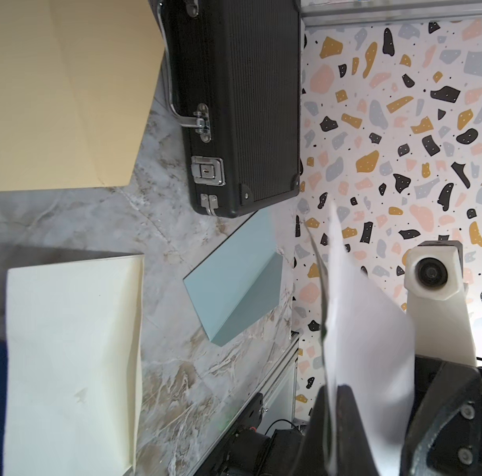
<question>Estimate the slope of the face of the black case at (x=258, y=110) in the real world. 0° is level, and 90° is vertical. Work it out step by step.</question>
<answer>Normal (right, down, forward): [0.83, 0.13, -0.55]
Up: [0.82, 0.13, -0.56]
Result: 1 degree</answer>
